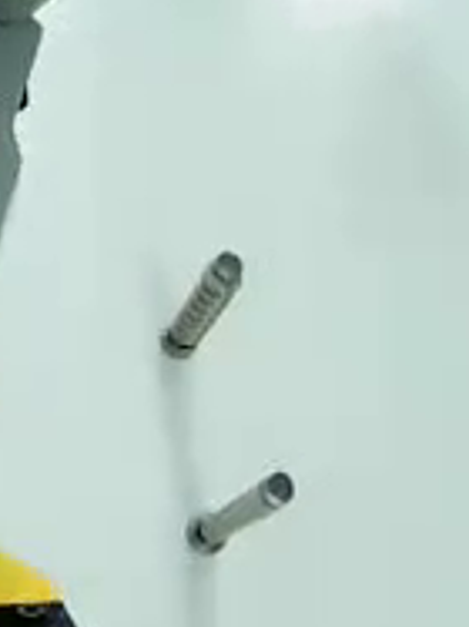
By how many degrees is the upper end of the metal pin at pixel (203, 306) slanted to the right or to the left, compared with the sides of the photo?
33 deg right.

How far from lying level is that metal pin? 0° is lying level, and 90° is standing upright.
89 deg.

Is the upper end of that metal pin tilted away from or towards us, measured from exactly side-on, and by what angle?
52 deg towards.

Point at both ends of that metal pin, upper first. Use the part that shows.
(236, 255) and (169, 356)

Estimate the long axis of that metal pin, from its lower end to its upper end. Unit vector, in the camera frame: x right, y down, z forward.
x=0.38, y=-0.50, z=-0.78

